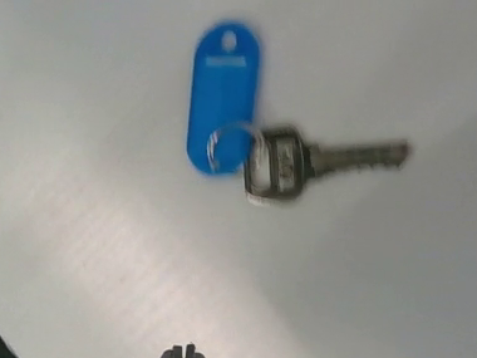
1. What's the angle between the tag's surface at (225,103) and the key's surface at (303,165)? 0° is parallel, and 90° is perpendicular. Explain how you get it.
Normal (right, down, forward): [-0.18, -0.04, -0.98]
Other normal: [-0.20, 0.02, -0.98]
Result: 3°
